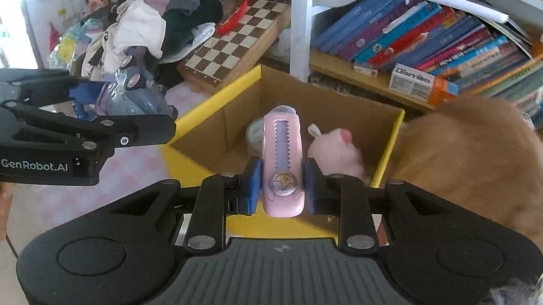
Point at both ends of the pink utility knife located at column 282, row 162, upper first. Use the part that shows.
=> column 280, row 105 and column 283, row 218
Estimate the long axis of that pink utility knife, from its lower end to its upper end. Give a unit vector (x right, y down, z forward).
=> [0.00, -0.87, 0.50]
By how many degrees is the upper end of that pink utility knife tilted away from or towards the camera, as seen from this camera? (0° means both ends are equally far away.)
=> 29 degrees away
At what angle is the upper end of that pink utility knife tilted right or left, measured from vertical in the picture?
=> 1 degree left
